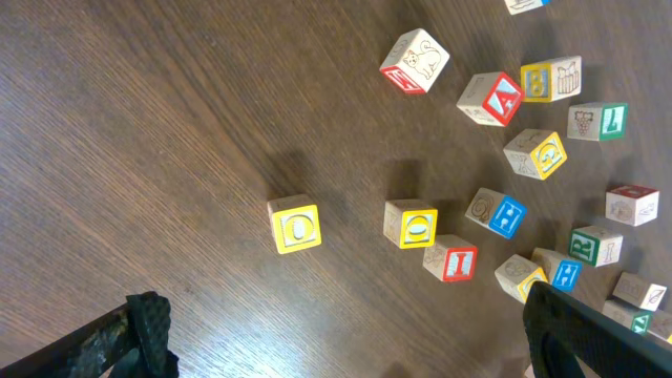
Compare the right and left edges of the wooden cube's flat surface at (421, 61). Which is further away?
right
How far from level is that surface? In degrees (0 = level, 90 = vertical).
1 degree
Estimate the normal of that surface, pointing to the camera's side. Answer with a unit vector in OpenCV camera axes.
[0.29, 0.23, -0.93]
